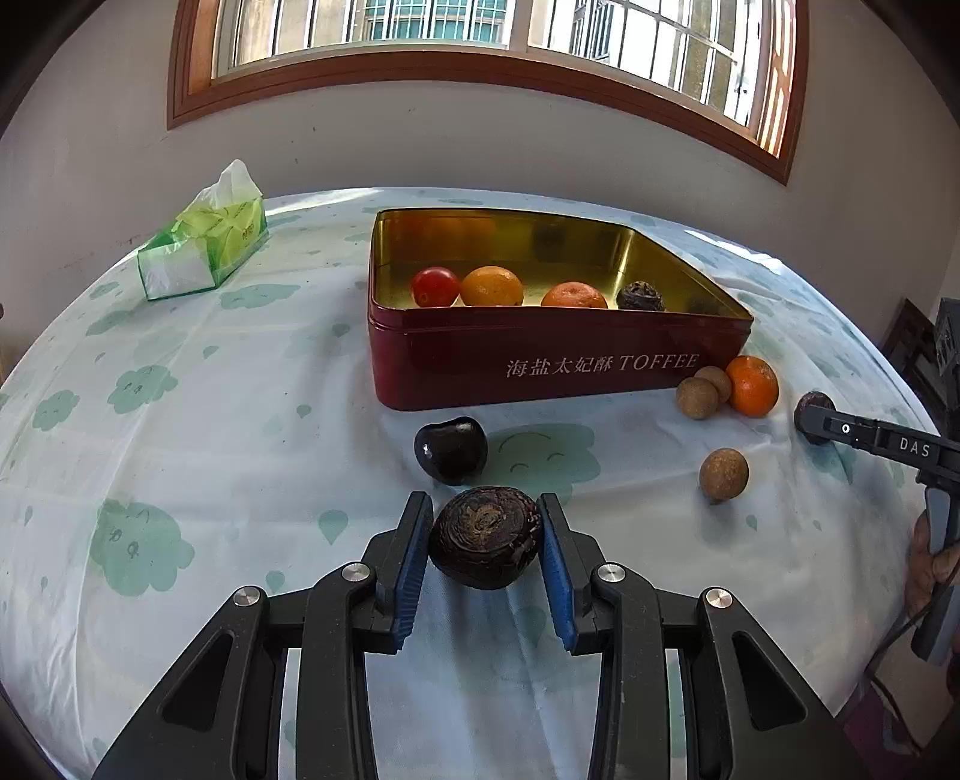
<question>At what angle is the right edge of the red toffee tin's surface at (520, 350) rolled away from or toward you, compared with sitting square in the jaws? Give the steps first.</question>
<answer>Normal (right, down, forward): [0.22, 0.63, -0.75]
Line between the fingertips: [1.00, 0.01, 0.01]
Result: Away by 13°</answer>
